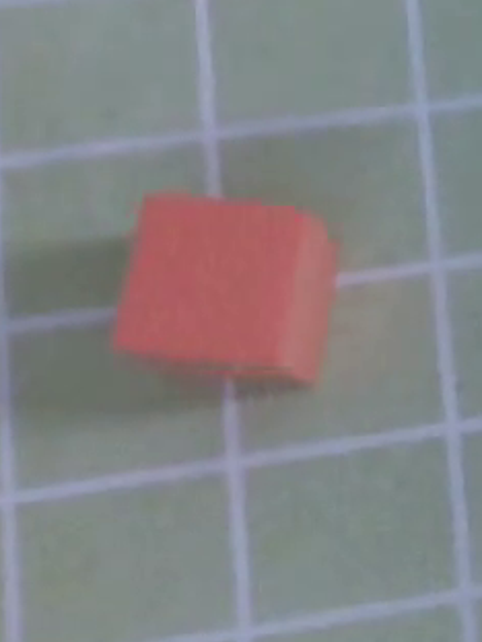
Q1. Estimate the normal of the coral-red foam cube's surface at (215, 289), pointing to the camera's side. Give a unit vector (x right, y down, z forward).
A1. [-0.21, -0.10, -0.97]

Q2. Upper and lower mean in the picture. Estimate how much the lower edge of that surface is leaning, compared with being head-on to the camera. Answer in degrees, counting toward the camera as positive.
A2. 7

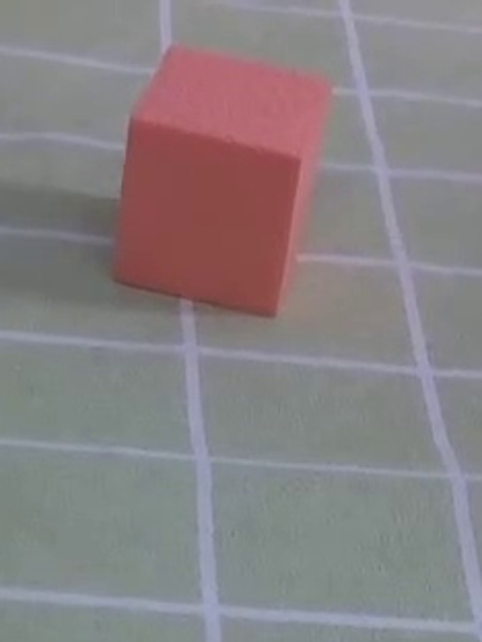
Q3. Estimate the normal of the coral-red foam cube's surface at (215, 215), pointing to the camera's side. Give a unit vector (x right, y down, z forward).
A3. [-0.17, 0.51, -0.84]

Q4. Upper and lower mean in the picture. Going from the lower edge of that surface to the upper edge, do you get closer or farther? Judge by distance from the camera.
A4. closer

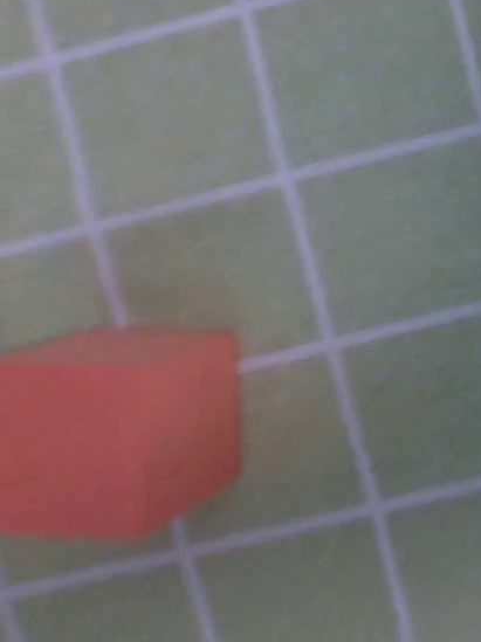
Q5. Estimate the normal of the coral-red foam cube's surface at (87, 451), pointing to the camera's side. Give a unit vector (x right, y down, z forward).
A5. [-0.47, 0.11, -0.88]

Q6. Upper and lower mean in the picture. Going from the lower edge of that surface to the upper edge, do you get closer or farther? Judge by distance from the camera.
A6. closer

